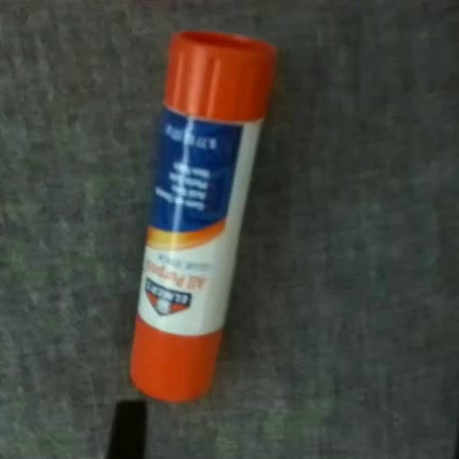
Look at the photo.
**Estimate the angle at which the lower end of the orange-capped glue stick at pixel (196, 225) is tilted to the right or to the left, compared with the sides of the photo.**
10° left.

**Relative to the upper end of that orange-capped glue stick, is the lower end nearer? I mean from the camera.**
No.

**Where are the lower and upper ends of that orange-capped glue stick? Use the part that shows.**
(166, 400) and (228, 34)

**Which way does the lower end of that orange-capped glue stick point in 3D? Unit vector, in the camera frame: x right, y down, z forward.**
[-0.18, 0.92, 0.36]

